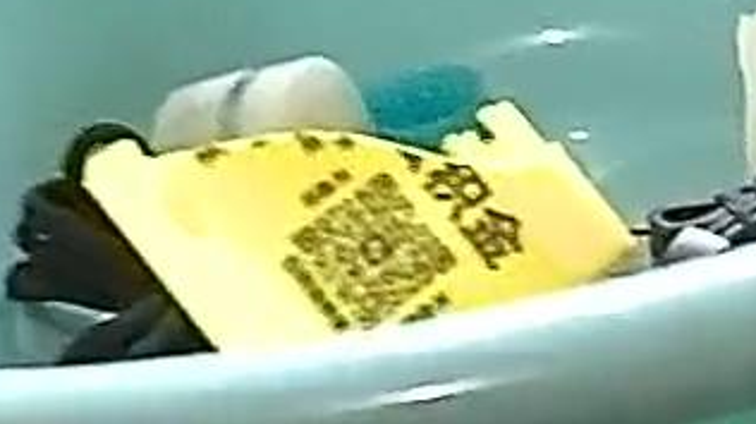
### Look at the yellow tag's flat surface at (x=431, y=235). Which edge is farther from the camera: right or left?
The right edge

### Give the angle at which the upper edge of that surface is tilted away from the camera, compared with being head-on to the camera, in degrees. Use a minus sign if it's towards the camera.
19

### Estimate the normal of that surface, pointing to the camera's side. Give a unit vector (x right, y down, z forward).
(0.20, -0.33, -0.92)

